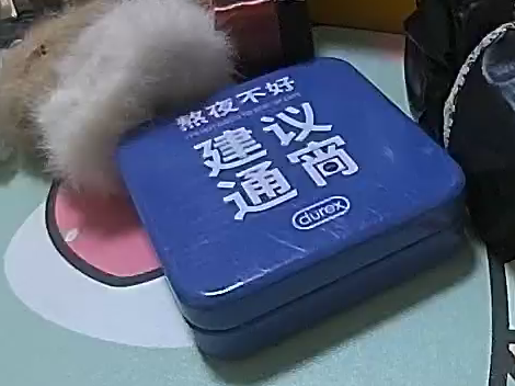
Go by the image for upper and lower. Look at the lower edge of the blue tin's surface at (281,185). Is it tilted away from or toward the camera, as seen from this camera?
Toward.

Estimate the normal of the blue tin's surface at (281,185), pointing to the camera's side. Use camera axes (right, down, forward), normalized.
(-0.16, -0.70, -0.69)

